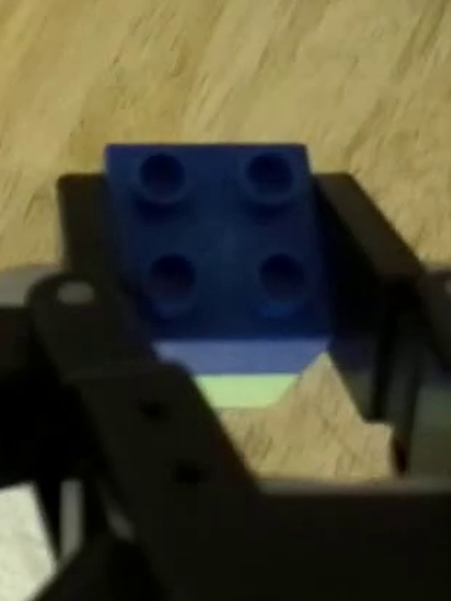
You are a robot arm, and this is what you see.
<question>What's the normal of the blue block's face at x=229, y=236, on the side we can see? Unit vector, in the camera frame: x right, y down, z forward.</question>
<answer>x=0.23, y=-0.24, z=-0.94</answer>
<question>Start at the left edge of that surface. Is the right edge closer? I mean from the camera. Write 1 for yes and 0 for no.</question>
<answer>0</answer>
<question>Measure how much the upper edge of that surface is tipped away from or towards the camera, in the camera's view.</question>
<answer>away by 17 degrees</answer>
